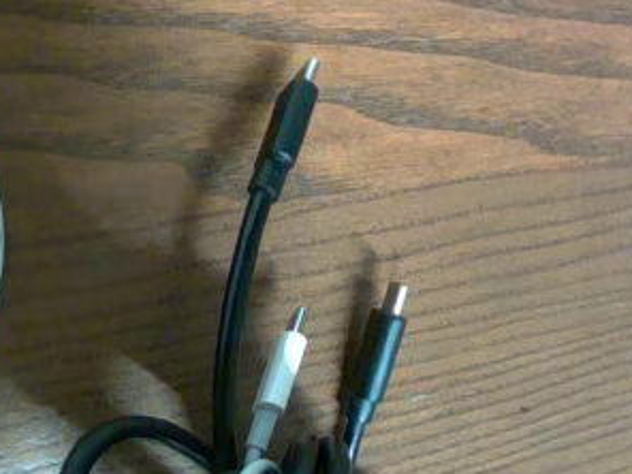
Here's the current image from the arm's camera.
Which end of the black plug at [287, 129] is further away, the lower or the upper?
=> The upper end.
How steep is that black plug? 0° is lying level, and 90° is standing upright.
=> 5°.
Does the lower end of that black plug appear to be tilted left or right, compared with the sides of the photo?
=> Left.
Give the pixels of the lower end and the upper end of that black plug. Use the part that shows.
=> [262, 197] and [314, 57]
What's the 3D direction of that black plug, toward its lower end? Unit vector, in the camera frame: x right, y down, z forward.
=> [-0.31, 0.89, -0.34]
